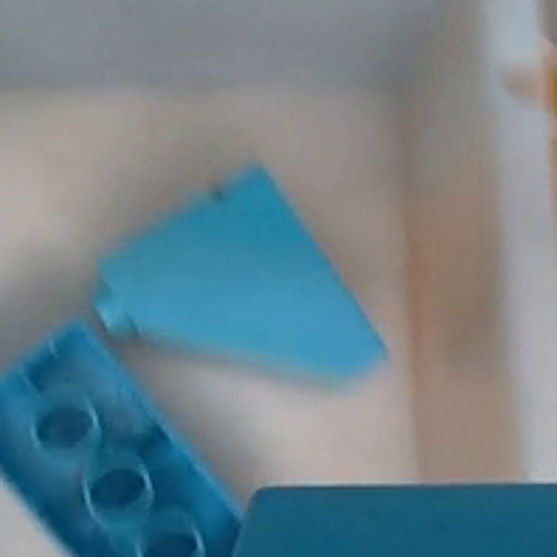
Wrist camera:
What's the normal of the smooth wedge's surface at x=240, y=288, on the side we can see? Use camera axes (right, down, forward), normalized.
x=0.12, y=-0.15, z=-0.98
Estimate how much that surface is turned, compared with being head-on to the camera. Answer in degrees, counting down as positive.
-8
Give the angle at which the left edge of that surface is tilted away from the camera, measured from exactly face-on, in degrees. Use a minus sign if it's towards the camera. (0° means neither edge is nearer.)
-5
